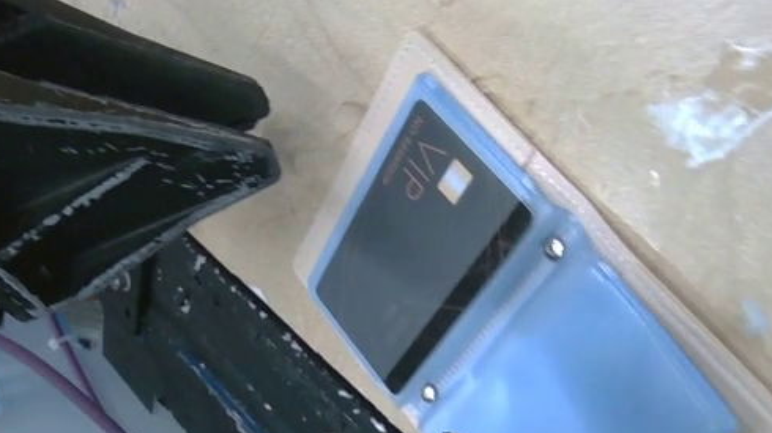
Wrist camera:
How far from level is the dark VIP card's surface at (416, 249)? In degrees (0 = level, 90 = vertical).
0 deg
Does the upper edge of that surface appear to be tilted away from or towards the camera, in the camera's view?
towards the camera
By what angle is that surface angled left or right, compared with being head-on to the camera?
40 deg left
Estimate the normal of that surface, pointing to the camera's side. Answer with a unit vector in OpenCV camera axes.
[-0.68, 0.08, -0.73]
